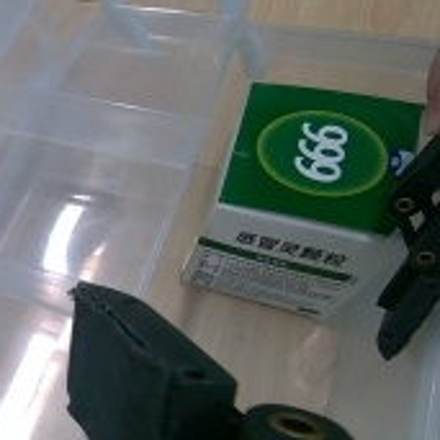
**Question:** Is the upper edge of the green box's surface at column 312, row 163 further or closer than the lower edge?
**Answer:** Further

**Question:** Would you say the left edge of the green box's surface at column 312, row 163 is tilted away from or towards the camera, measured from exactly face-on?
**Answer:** Towards

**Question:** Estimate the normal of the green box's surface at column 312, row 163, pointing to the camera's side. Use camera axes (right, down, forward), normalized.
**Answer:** x=0.23, y=-0.57, z=-0.79

